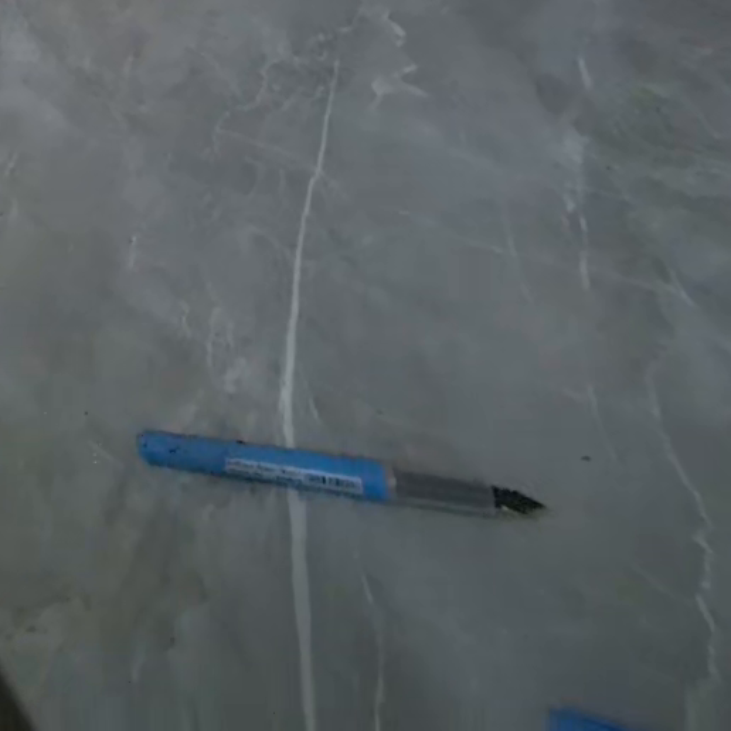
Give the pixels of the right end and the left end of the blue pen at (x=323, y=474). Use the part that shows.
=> (x=542, y=508) and (x=139, y=445)
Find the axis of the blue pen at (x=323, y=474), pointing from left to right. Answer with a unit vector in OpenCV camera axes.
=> [1.00, -0.01, 0.08]
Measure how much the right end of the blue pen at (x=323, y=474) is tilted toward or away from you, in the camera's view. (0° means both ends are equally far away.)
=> 2 degrees away.
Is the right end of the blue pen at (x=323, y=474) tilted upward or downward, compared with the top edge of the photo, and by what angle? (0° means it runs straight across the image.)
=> 9 degrees down.
